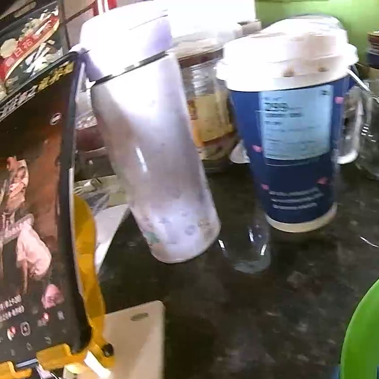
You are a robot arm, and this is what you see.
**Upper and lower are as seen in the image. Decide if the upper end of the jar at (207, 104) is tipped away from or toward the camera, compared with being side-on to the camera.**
Toward

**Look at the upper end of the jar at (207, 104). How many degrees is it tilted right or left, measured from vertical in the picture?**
Left by 11°

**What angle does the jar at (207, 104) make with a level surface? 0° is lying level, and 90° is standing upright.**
86°

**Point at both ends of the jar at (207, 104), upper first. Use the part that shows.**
(197, 40) and (222, 169)

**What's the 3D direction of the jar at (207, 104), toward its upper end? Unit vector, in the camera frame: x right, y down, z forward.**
x=-0.31, y=-0.85, z=-0.42

